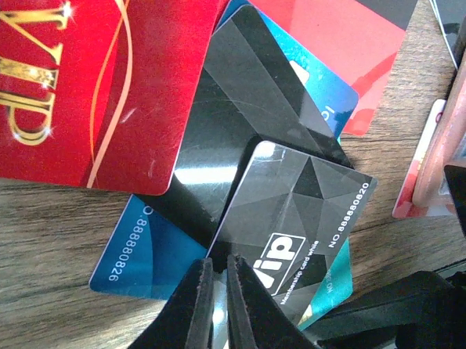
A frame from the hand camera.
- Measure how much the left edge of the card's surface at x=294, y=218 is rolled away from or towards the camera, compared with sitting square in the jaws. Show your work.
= Normal (right, down, forward): [0.38, 0.39, -0.84]
Line between the fingertips: [1.00, -0.01, 0.04]
Result: 20 deg towards
